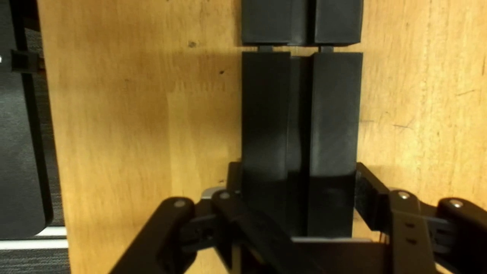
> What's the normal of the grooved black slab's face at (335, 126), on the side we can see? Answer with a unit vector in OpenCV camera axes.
[0.06, 0.11, -0.99]
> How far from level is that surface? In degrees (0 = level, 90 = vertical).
4°
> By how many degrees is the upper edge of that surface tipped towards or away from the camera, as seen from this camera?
towards the camera by 5°
